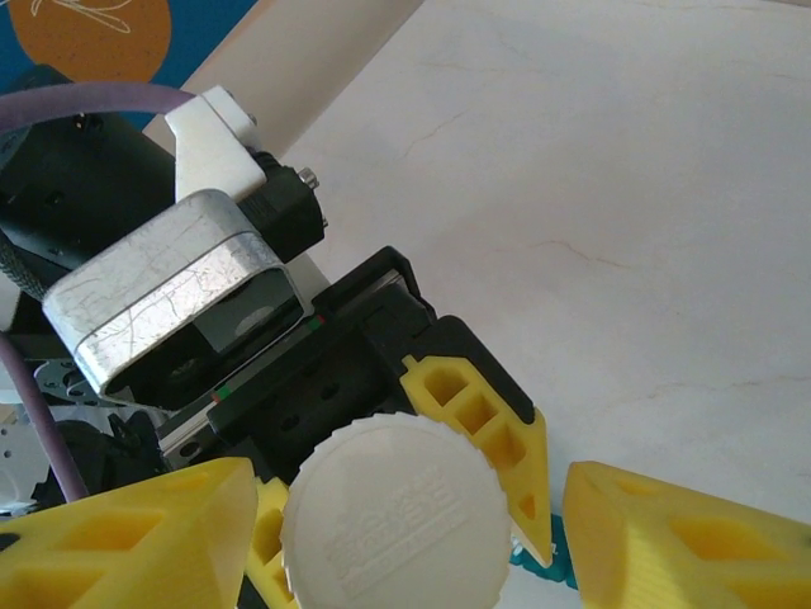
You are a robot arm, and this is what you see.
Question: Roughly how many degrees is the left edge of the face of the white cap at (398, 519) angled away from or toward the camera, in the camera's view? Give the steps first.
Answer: Normal (right, down, forward): x=0.02, y=-0.29, z=-0.96
Result: 0 degrees

